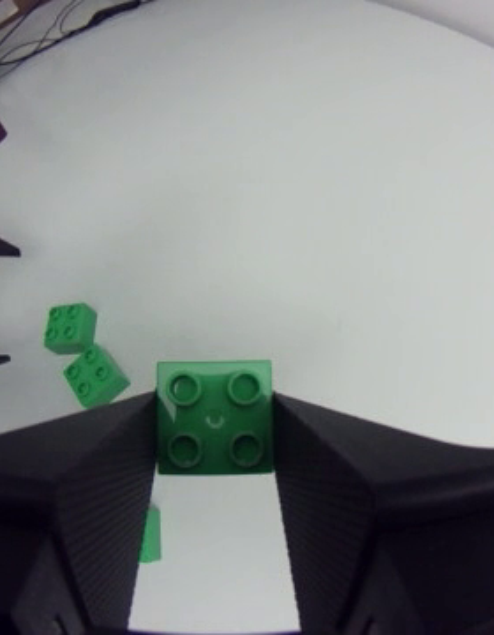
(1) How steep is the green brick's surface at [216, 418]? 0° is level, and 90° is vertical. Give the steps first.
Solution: Normal (right, down, forward): x=0.08, y=-0.20, z=-0.98
Up: x=-0.20, y=-0.42, z=-0.89
Result: 21°.
